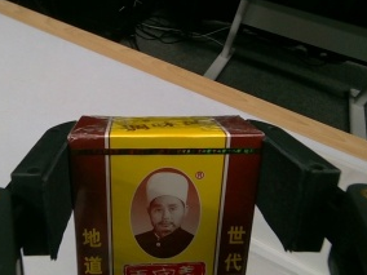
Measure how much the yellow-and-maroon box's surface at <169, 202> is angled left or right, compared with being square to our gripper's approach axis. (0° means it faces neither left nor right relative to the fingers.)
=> Right by 1°.
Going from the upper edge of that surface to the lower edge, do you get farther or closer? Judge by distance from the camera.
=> Farther.
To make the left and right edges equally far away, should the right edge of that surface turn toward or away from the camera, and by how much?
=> Turn it toward the camera by 8°.
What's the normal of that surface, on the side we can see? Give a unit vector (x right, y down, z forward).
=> x=0.18, y=0.31, z=-0.93
